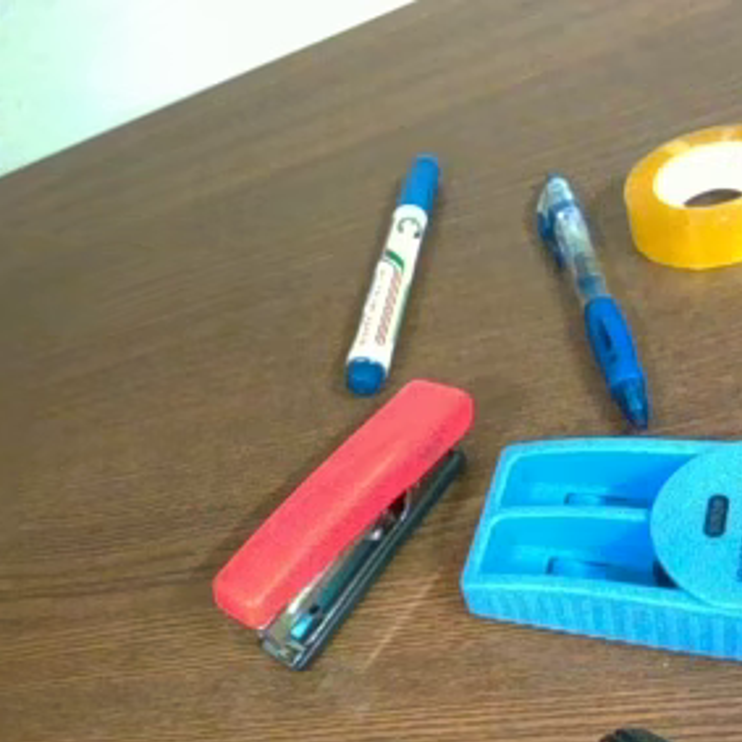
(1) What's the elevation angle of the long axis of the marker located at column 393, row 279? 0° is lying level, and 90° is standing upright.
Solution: 1°
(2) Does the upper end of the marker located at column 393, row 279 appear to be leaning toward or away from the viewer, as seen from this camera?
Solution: away from the viewer
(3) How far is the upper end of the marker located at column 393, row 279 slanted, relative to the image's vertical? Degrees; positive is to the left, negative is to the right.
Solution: -16
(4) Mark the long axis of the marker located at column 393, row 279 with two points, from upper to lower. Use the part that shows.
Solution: column 429, row 155 and column 359, row 395
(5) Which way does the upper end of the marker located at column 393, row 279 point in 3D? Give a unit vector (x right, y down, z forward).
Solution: [0.20, -0.71, 0.68]
